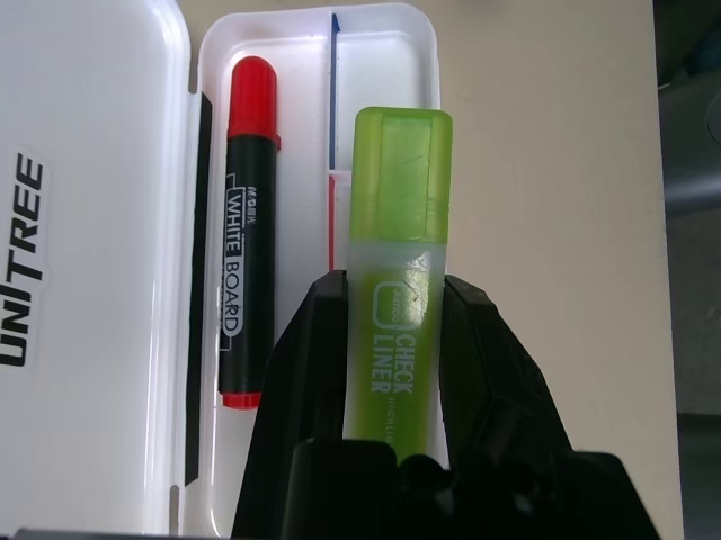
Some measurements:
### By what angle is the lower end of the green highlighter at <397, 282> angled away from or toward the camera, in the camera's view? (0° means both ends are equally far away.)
3° away from the camera

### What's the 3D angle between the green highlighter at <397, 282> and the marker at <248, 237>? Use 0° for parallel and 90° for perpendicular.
10°

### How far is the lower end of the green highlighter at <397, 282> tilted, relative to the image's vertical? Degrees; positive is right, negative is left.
-3

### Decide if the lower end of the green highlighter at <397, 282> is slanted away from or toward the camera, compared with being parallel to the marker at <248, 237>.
away from the camera

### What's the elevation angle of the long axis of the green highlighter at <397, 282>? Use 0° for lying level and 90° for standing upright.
8°

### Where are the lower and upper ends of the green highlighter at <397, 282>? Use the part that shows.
<389, 460> and <405, 107>

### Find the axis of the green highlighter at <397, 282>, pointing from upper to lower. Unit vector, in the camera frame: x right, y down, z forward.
x=-0.04, y=1.00, z=0.02

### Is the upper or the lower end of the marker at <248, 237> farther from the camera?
the upper end

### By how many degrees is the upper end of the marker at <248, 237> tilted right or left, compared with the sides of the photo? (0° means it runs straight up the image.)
1° right

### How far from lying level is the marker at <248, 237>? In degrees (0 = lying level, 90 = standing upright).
1°

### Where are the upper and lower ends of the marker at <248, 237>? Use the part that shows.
<253, 56> and <244, 409>

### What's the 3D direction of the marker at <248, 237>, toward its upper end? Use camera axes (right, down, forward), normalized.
x=-0.01, y=-0.99, z=0.15

